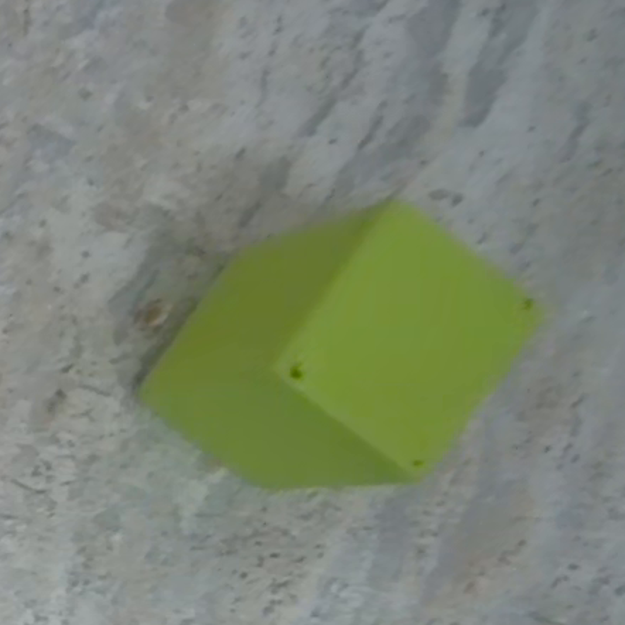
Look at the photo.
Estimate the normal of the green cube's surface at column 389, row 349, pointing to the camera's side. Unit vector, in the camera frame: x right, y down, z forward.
(0.64, -0.12, -0.76)
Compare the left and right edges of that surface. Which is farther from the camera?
Right
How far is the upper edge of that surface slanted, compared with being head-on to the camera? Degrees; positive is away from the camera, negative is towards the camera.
7
